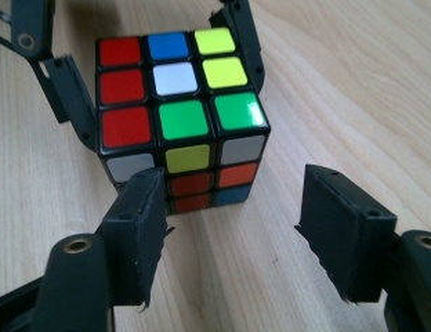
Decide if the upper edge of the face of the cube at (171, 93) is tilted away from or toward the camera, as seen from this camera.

Away

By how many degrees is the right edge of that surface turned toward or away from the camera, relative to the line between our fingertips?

Away by 3°

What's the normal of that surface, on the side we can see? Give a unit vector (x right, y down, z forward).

x=0.08, y=-0.44, z=-0.89

